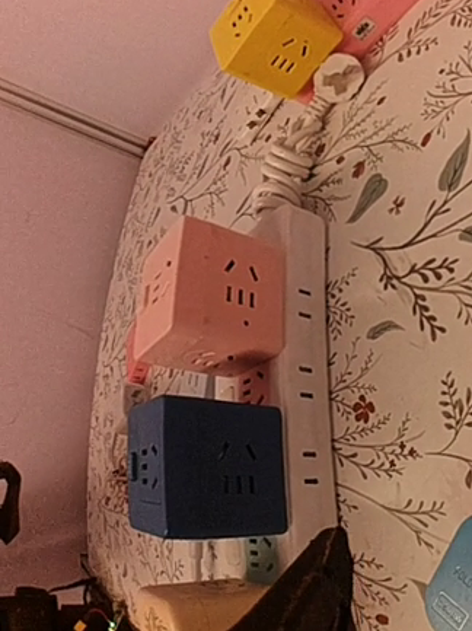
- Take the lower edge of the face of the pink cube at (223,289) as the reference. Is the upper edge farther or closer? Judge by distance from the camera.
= farther
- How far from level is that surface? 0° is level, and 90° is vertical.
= 90°
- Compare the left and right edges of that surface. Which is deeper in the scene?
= the right edge
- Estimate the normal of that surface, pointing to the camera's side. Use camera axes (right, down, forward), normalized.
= x=0.48, y=-0.31, z=-0.82
